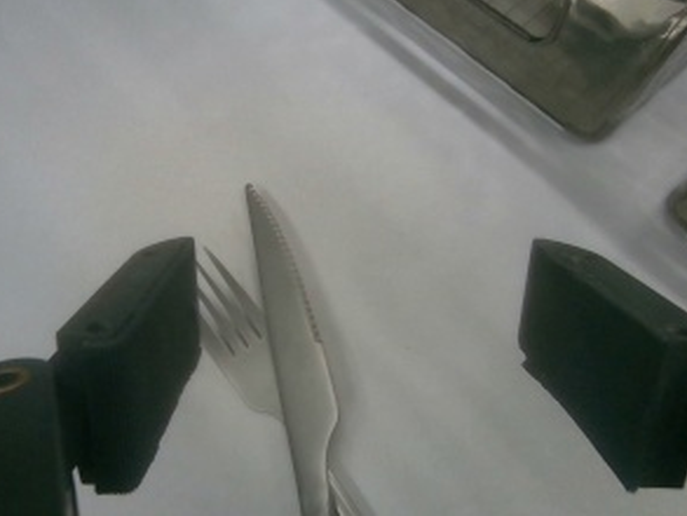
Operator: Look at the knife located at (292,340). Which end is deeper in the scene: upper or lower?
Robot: The upper end
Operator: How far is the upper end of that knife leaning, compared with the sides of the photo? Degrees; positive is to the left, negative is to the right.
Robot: 11
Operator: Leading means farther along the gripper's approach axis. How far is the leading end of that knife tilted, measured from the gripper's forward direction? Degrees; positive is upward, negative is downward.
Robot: 44
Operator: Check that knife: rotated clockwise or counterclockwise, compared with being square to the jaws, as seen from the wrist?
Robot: Counterclockwise
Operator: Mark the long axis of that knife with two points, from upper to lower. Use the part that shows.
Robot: (261,183) and (327,515)
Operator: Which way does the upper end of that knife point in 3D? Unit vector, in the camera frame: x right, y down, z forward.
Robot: (-0.23, -0.89, 0.40)
